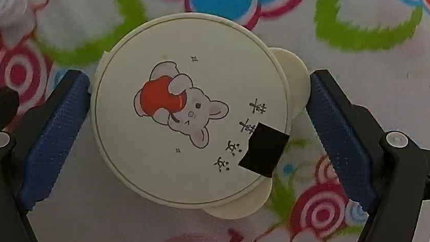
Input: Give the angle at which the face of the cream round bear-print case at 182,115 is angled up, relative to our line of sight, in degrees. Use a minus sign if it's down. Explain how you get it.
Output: Normal (right, down, forward): [0.01, 0.09, -1.00]
Result: -4
